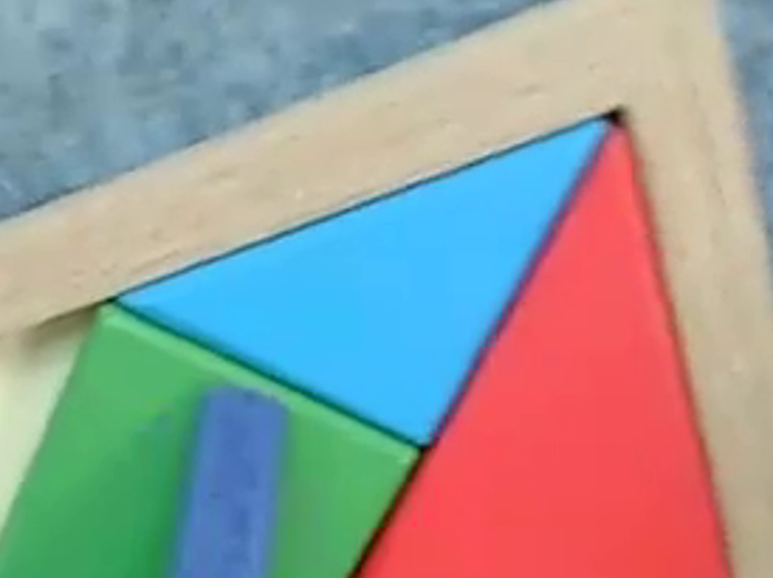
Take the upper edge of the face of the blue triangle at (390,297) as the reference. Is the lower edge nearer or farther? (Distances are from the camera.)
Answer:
Farther
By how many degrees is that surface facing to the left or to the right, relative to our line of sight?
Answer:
10° to the right
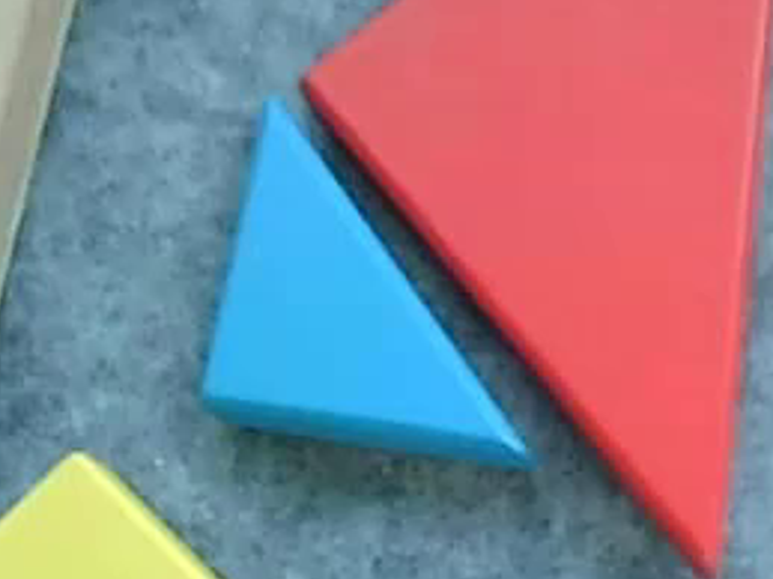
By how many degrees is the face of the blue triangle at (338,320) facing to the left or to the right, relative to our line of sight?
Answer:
10° to the left
